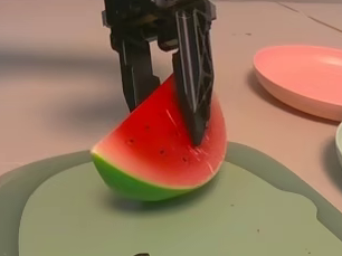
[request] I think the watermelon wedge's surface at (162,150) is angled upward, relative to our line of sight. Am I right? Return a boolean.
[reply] true
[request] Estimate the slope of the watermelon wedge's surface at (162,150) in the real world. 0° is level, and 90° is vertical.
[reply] 52 degrees
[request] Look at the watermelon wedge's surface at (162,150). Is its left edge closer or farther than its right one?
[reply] closer
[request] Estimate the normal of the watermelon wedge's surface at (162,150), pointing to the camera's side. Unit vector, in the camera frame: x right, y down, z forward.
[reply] x=0.65, y=-0.31, z=-0.69
